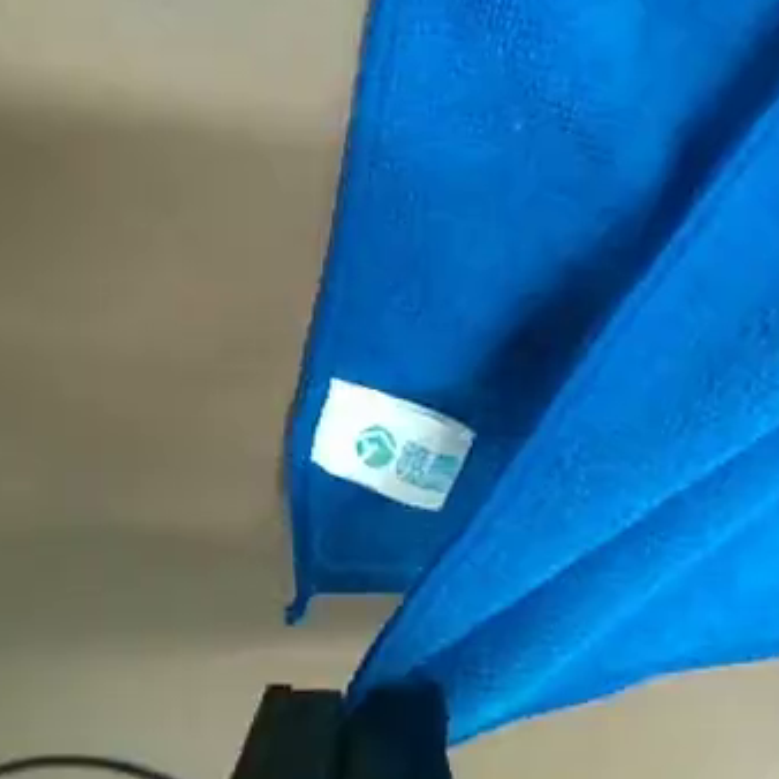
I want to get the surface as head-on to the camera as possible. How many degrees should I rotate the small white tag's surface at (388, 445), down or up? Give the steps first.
Normal (right, down, forward): x=0.18, y=0.31, z=-0.93
Result: Turn it 22° up
